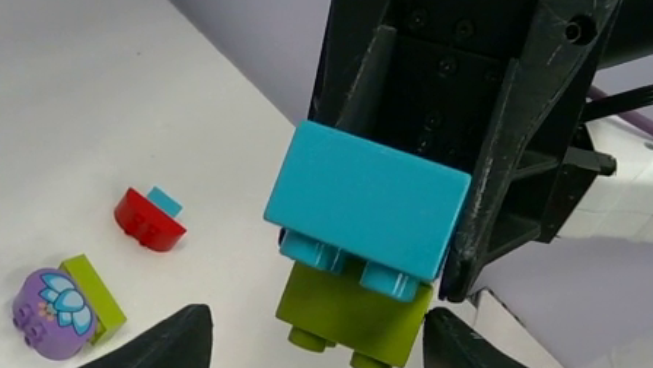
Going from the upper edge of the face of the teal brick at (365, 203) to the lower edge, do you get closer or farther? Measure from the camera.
Closer.
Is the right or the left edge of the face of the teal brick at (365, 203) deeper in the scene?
Left.
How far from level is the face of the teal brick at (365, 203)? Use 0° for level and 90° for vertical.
57 degrees.
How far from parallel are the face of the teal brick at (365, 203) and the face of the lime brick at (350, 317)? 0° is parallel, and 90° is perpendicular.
20 degrees.
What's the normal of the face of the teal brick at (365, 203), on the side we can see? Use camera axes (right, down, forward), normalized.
x=-0.21, y=-0.22, z=-0.95
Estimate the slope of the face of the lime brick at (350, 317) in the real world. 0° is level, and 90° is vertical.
72 degrees.
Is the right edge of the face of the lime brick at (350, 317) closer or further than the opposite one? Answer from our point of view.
Closer.
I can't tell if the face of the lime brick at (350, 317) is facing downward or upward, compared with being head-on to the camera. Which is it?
Down.
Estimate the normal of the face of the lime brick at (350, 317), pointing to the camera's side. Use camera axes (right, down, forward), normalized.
x=-0.26, y=0.13, z=-0.96
